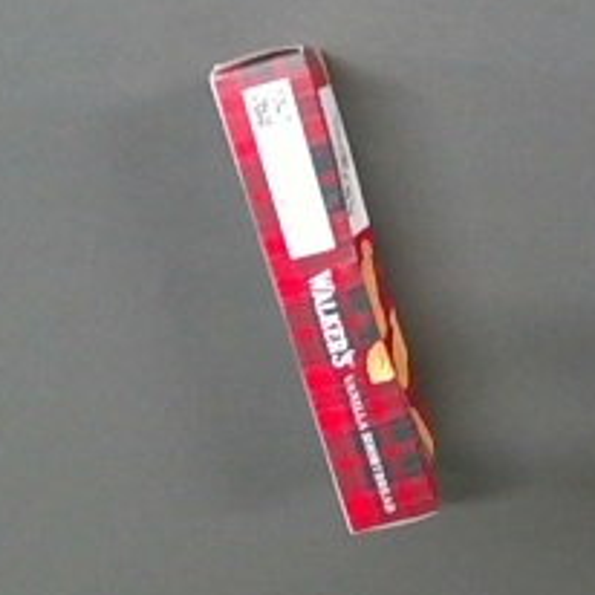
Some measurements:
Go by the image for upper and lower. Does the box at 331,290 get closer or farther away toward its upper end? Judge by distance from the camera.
Closer
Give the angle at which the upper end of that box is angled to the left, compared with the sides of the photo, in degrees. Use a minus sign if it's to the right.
17
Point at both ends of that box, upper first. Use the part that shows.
259,53 and 403,524
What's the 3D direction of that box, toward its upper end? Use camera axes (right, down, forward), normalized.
x=-0.29, y=-0.93, z=-0.21
